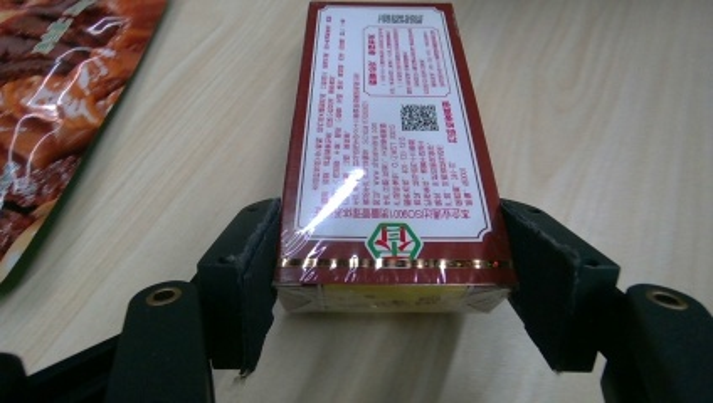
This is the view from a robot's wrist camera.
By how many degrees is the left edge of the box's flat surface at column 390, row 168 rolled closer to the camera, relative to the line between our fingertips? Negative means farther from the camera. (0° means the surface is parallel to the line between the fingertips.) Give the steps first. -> Normal (right, down, forward): (0.00, -0.52, -0.86)
Line between the fingertips: (1.00, 0.00, 0.00)
Result: 0
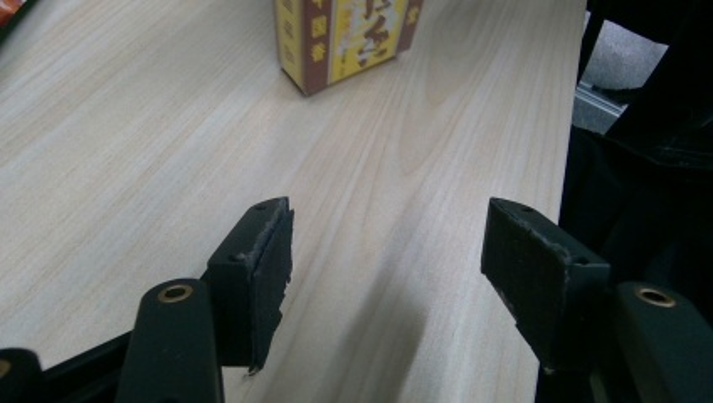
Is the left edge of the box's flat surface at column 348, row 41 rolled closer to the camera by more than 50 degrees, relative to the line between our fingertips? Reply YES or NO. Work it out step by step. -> Normal (right, down, forward): (0.61, 0.71, -0.37)
Line between the fingertips: (1.00, 0.00, 0.00)
Result: NO
